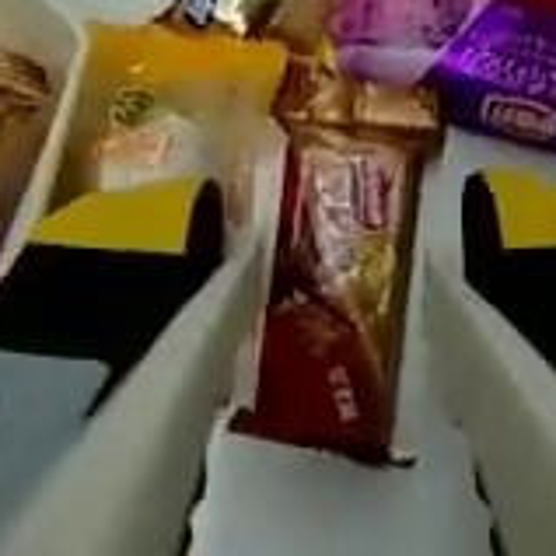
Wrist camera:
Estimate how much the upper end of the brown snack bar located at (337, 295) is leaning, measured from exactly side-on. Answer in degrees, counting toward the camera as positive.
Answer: -2
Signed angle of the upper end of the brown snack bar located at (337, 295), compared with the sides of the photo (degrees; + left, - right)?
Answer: -9
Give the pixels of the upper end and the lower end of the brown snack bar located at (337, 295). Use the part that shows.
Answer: (362, 131) and (310, 456)
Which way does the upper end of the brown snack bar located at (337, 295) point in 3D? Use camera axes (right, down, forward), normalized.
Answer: (0.17, -0.98, 0.04)
